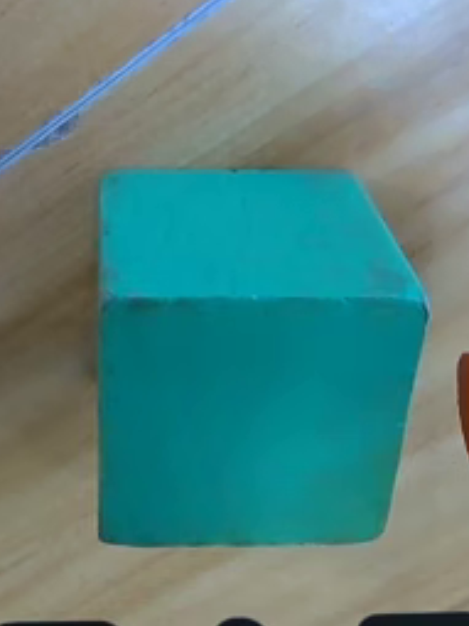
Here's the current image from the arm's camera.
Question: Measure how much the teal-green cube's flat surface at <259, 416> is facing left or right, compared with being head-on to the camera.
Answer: 10° right

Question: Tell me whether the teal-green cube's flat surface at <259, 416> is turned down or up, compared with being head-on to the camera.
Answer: down

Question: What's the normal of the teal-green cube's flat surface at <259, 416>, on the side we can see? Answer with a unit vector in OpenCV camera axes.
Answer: (0.13, 0.48, -0.87)

